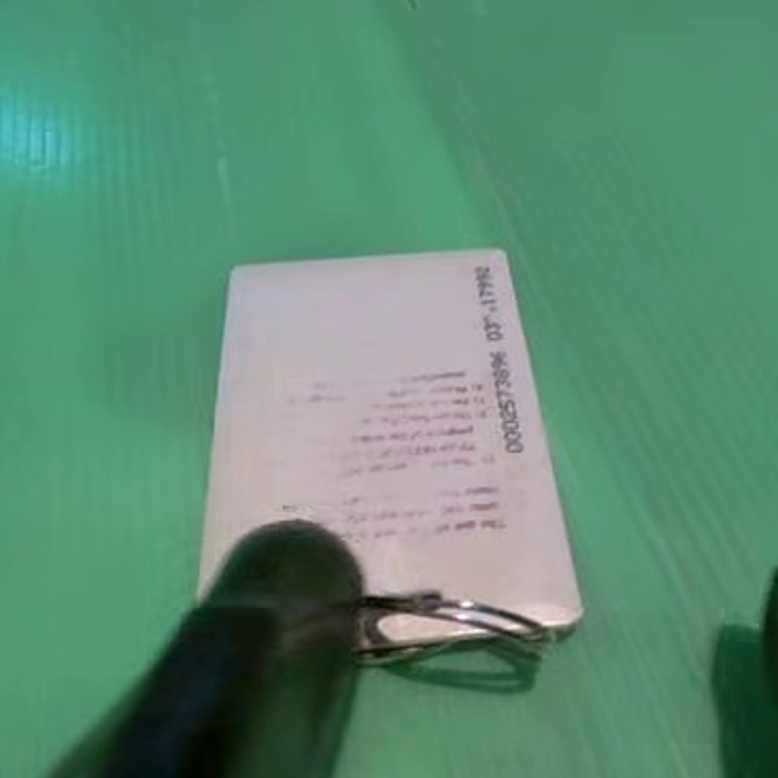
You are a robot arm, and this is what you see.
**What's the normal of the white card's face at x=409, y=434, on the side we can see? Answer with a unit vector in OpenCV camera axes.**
x=-0.05, y=-0.69, z=-0.72

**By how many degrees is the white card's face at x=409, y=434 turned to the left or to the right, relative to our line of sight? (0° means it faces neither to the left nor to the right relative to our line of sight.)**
2° to the left

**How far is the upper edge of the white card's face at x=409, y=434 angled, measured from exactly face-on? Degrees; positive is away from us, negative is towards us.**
41

